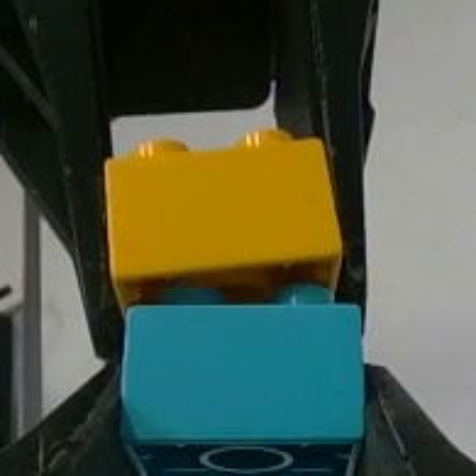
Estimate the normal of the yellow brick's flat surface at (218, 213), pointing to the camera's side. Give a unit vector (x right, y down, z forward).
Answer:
x=-0.06, y=-0.42, z=-0.91
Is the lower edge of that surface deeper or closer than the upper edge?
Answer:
closer
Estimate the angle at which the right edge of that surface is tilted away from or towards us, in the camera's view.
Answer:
5 degrees towards
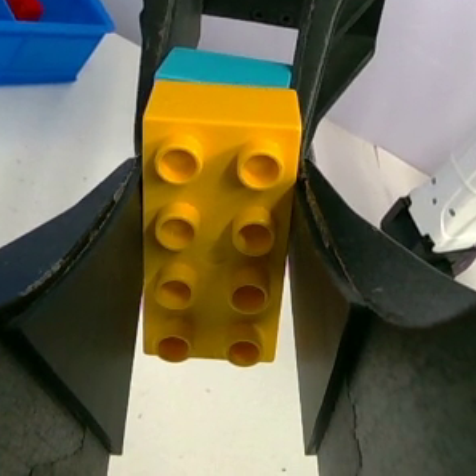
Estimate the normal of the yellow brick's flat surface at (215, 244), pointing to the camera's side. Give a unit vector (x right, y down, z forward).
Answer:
x=0.00, y=0.57, z=-0.82
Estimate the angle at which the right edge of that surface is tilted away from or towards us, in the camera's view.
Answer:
2 degrees towards
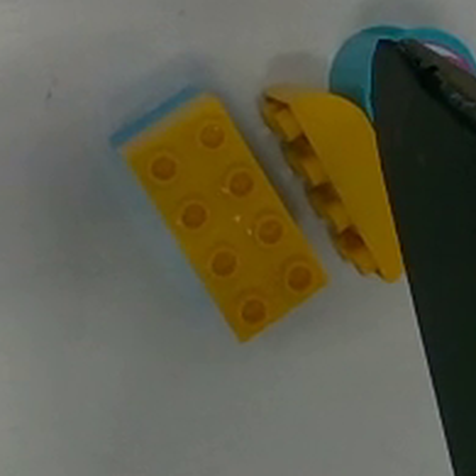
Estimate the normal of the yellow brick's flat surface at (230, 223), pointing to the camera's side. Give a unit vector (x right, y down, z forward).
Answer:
x=0.27, y=0.25, z=-0.93
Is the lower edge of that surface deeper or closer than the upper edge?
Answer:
deeper
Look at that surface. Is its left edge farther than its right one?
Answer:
no
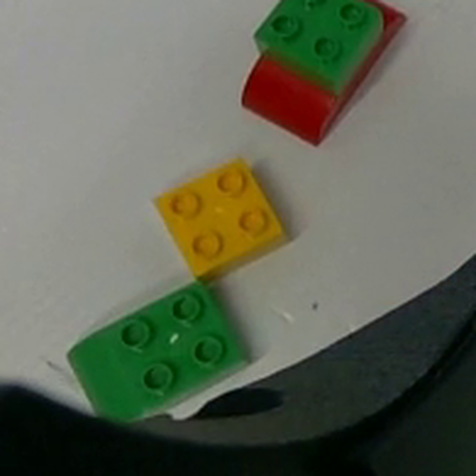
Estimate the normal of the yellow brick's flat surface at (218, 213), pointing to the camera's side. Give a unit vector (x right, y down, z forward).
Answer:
x=-0.16, y=-0.18, z=-0.97
